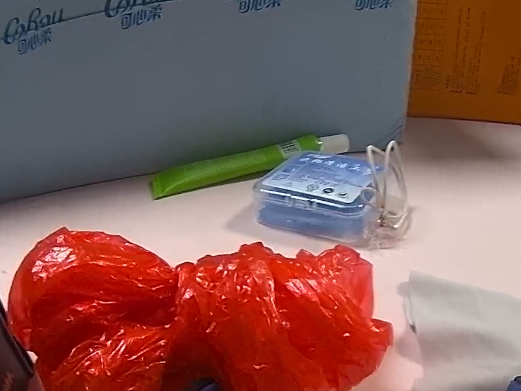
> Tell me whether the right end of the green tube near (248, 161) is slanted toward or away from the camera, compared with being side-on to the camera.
away
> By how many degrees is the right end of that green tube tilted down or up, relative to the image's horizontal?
up by 16 degrees
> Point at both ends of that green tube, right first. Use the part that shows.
(347, 136) and (151, 192)
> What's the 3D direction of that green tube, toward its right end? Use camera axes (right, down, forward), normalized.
[0.95, -0.28, 0.17]
